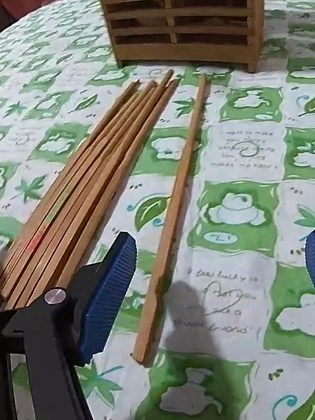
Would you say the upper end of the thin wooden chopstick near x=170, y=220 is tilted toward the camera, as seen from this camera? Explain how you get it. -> Ends: upper x=207, y=76; lower x=140, y=363
Axis, lower to upper (right, down, forward): (0.23, -0.83, 0.51)
Result: No
